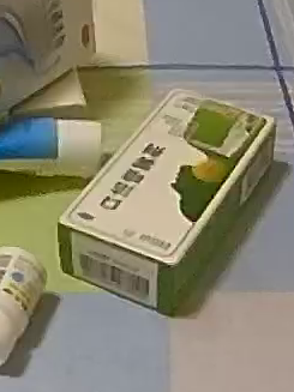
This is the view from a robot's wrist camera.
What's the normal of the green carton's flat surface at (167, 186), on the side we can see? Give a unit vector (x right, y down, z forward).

(0.01, -0.75, -0.66)

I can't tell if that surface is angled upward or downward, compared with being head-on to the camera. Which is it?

upward

